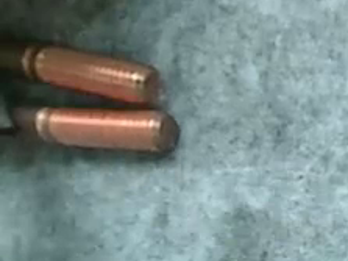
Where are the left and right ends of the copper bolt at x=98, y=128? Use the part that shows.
x=11, y=120 and x=178, y=135
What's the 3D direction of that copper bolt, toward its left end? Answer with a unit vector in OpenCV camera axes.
[-0.82, -0.06, 0.57]
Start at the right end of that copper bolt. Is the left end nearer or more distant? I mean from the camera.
More distant
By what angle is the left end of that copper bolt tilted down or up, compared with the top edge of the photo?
Up by 5 deg
